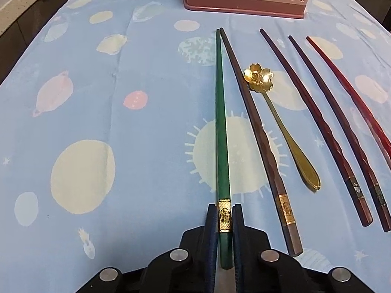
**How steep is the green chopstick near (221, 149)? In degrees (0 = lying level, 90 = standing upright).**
2 degrees

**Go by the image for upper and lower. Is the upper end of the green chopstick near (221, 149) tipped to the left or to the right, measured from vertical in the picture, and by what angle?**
2 degrees left

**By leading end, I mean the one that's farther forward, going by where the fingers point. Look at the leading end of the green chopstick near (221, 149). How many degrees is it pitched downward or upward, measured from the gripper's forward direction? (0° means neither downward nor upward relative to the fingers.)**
42 degrees up

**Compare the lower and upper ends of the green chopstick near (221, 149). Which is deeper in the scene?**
Upper

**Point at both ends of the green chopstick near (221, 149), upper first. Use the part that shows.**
(217, 29) and (226, 270)

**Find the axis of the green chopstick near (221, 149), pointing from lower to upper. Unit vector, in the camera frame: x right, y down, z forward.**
[0.03, -0.83, 0.55]

